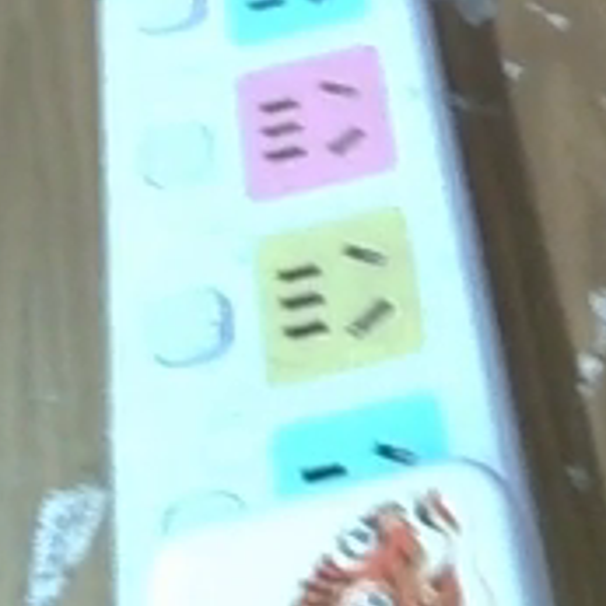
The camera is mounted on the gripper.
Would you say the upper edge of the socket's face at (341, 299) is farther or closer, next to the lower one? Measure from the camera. Farther
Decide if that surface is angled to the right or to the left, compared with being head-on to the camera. To the left
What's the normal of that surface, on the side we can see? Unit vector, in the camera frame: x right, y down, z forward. (-0.24, -0.38, -0.90)
